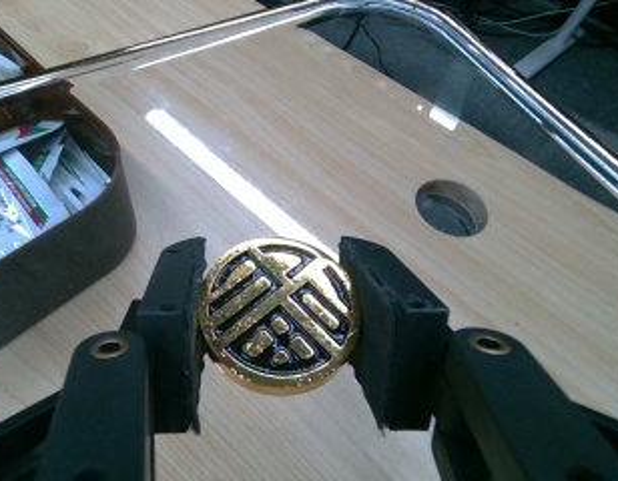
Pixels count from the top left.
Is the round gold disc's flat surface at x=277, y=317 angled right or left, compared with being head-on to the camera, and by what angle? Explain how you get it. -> Normal (right, down, forward): x=0.11, y=-0.44, z=-0.89
Result: 3 degrees right
